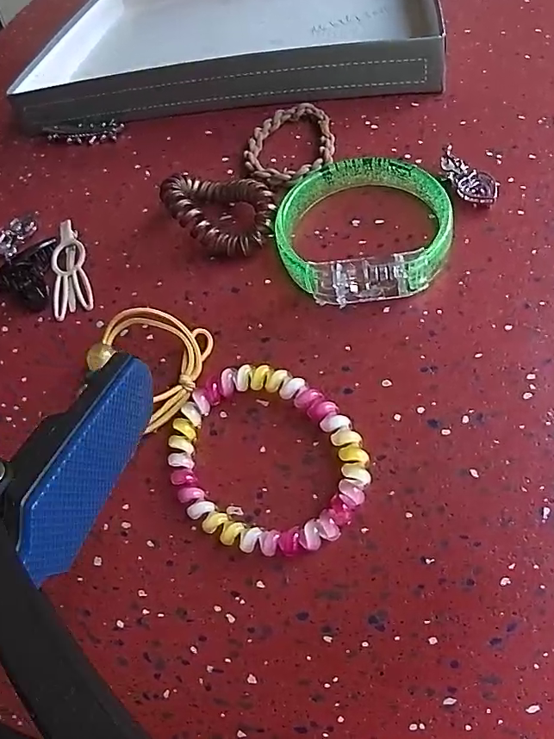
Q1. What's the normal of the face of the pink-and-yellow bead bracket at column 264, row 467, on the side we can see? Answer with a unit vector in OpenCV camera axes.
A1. (-0.22, -0.46, -0.86)

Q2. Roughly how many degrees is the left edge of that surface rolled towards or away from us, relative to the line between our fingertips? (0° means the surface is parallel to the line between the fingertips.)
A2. away by 5 degrees

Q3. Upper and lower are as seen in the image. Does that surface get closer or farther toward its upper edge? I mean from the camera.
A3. farther

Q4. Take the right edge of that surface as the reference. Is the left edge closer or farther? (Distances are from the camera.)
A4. farther

